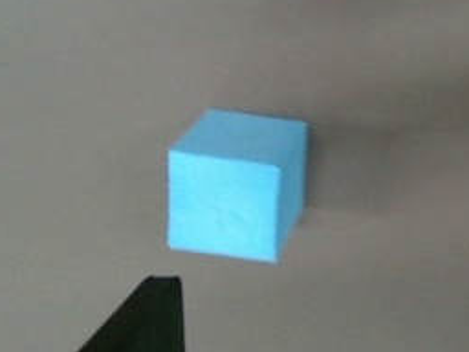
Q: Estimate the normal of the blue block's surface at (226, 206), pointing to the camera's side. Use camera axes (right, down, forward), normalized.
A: [-0.28, 0.46, -0.84]
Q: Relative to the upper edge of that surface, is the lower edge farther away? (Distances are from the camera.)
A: Yes
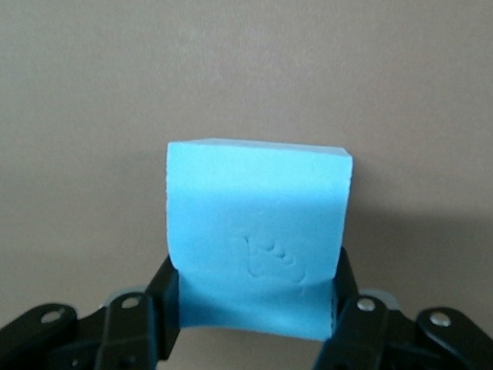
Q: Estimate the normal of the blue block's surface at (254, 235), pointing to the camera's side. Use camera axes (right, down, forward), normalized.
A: [-0.17, 0.23, -0.96]
